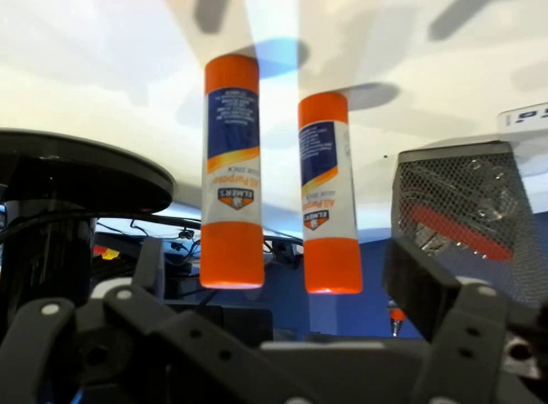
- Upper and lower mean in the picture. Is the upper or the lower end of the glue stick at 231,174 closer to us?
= lower
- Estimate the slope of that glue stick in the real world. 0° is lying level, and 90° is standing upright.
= 90°
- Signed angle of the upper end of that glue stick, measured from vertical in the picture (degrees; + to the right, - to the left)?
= 0
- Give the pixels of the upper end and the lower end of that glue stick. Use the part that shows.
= 230,54 and 232,288
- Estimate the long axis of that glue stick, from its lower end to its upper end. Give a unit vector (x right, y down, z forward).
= [-0.04, -0.96, 0.28]
